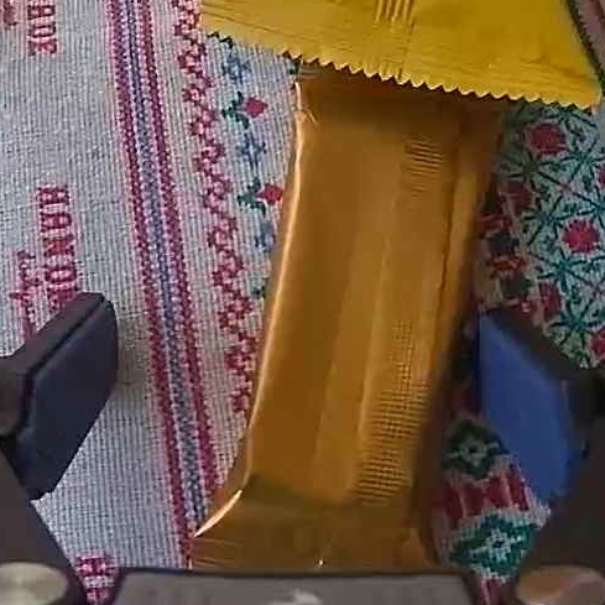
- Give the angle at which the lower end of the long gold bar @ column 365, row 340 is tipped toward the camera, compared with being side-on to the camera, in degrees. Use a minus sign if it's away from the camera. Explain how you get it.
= Ends: lower column 314, row 594; upper column 409, row 83
Axis, upper to lower (right, down, forward): x=-0.20, y=0.92, z=-0.33
Result: 19
